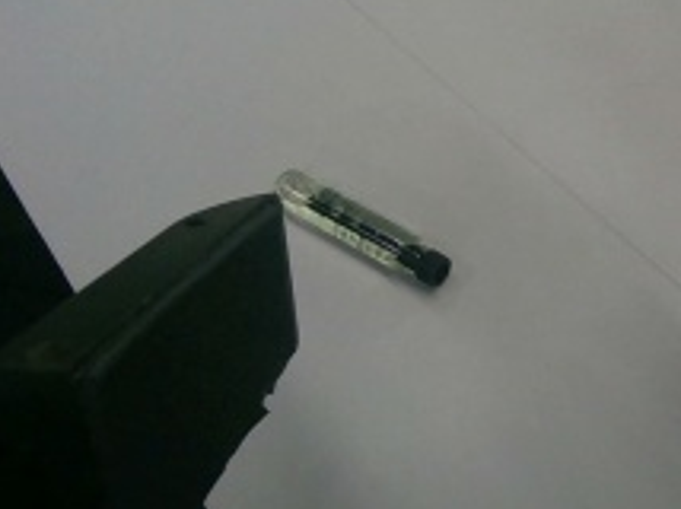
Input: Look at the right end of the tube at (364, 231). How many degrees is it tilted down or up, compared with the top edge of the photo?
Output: 29 degrees down.
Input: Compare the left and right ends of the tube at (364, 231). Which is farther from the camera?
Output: Left.
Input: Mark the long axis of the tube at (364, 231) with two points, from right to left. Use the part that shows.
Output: (447, 277) and (276, 182)
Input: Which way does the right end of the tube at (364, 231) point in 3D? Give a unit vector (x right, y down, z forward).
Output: (0.68, 0.42, -0.60)
